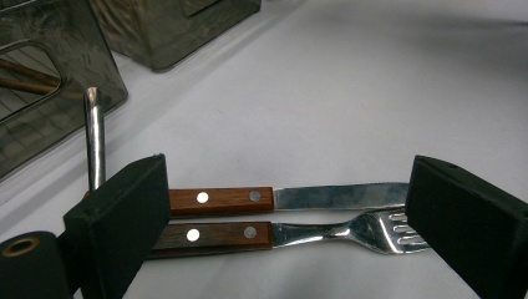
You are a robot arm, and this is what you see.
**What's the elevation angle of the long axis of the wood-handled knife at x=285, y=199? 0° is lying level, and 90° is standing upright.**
3 deg

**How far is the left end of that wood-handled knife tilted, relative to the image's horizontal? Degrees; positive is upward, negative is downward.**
-2

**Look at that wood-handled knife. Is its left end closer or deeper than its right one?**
closer

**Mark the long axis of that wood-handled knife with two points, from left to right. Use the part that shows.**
x=169, y=204 and x=409, y=194

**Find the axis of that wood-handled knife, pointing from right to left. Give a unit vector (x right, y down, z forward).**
[-0.99, 0.02, -0.13]

